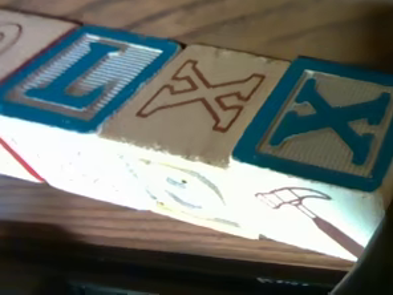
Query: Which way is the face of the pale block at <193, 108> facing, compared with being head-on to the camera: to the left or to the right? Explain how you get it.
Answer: Normal (right, down, forward): (-0.37, -0.56, -0.74)
Result: Left
